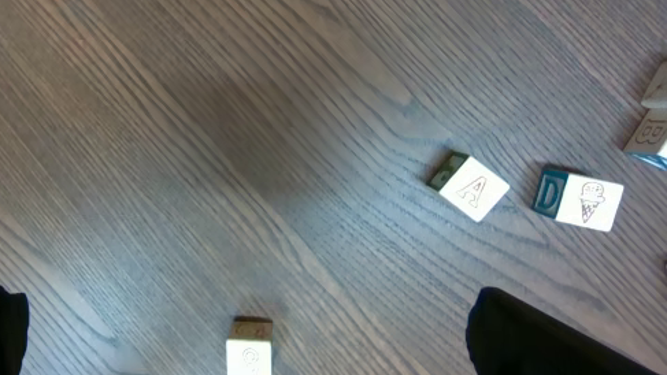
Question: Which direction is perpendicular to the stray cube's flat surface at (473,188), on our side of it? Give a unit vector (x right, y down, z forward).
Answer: x=0.06, y=0.16, z=-0.99

